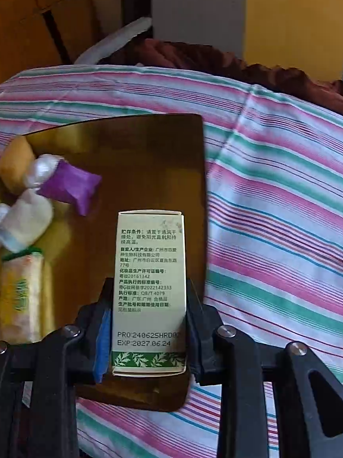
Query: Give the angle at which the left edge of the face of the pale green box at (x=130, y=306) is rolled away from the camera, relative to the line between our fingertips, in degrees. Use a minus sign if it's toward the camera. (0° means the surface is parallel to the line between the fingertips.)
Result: 2
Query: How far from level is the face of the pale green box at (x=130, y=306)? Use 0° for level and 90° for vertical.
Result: 11°
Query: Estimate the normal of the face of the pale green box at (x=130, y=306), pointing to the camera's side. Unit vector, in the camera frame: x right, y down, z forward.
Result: [0.05, -0.34, -0.94]
